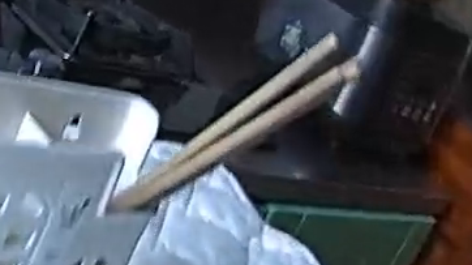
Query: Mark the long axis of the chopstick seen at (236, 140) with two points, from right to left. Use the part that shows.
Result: (360, 66) and (109, 211)
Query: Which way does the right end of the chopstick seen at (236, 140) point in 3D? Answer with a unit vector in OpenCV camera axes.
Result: [0.84, -0.47, -0.28]
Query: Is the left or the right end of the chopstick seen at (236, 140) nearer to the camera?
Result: Right.
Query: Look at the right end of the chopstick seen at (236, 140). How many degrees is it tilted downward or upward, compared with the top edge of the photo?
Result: Up by 30 degrees.
